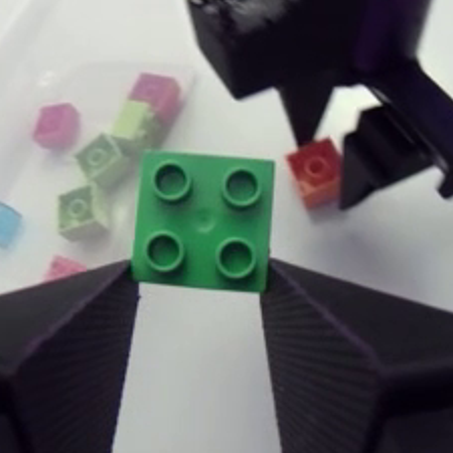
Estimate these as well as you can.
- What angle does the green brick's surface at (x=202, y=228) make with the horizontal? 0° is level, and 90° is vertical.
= 25 degrees
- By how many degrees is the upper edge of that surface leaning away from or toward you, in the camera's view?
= 4 degrees away from me
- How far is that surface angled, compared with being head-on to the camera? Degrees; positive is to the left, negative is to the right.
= 4
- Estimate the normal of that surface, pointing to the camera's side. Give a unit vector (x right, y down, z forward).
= [-0.01, -0.07, -1.00]
